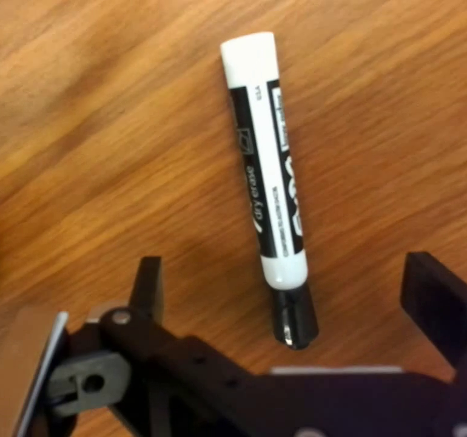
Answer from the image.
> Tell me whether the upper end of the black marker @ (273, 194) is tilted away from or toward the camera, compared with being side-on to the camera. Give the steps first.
Ends: upper (246, 35); lower (299, 349)
Axis, lower to upper (right, down, forward): [-0.19, -0.94, -0.30]
Result: Toward the camera
